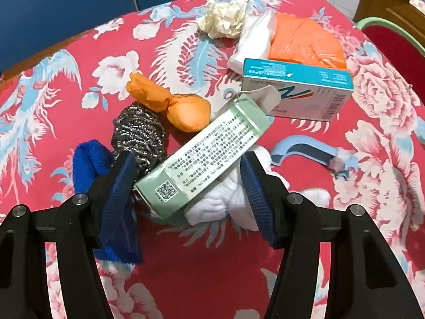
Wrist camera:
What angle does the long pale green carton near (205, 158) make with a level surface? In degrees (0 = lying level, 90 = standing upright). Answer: 1°.
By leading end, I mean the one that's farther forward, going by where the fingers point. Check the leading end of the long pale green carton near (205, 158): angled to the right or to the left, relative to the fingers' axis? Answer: To the right.
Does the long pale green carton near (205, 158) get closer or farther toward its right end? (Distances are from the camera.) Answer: Farther.
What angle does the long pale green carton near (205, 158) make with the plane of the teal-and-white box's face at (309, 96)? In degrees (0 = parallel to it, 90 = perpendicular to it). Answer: 51°.
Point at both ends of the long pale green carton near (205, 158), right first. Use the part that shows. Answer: (260, 108) and (147, 204)
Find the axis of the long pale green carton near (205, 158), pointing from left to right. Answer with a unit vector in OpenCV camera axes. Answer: [0.74, -0.64, 0.22]
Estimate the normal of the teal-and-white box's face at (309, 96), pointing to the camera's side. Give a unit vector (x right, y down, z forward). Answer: [-0.15, 0.93, -0.34]
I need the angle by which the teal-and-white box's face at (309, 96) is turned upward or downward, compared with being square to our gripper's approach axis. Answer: 40° downward.
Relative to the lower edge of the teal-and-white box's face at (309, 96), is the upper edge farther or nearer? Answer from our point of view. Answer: Nearer.
